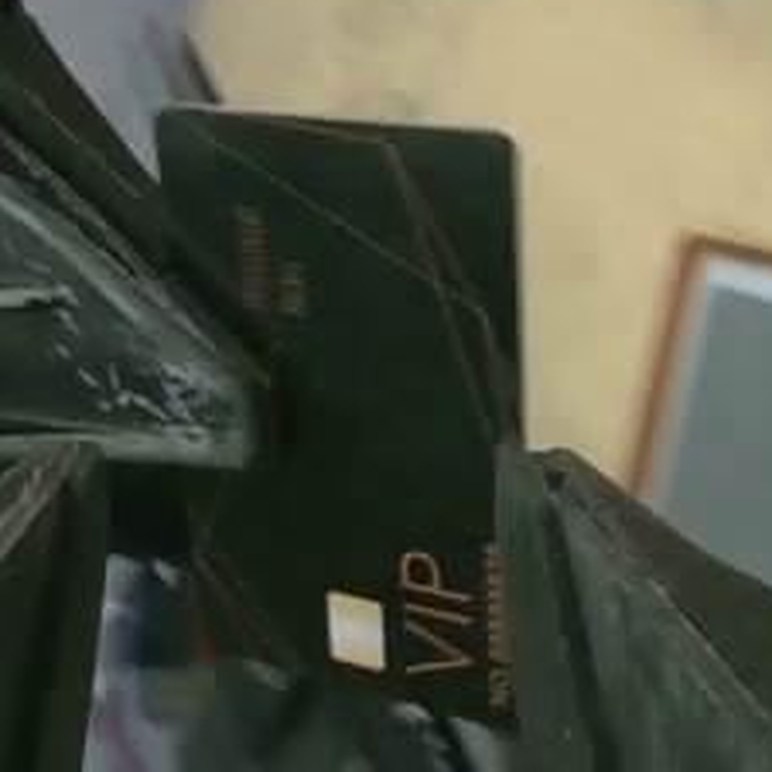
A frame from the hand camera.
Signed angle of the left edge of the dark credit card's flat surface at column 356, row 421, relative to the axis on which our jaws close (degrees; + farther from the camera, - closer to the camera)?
28
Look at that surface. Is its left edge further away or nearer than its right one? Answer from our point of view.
Further away
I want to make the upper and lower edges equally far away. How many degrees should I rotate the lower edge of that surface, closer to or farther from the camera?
Turn it 24° closer to the camera
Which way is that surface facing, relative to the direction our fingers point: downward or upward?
Upward
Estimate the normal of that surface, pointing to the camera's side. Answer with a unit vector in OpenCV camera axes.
(-0.43, 0.35, -0.83)
